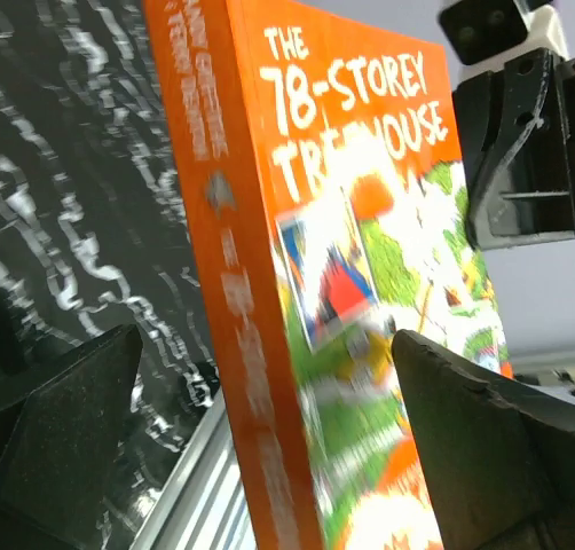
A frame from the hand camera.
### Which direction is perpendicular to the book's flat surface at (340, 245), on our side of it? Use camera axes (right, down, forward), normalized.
x=0.71, y=-0.07, z=-0.70

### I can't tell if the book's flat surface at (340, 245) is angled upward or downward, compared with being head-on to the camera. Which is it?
up

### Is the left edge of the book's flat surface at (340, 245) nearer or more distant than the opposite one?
nearer

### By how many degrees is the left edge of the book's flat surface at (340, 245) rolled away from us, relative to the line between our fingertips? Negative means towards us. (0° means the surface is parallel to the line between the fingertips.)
-43

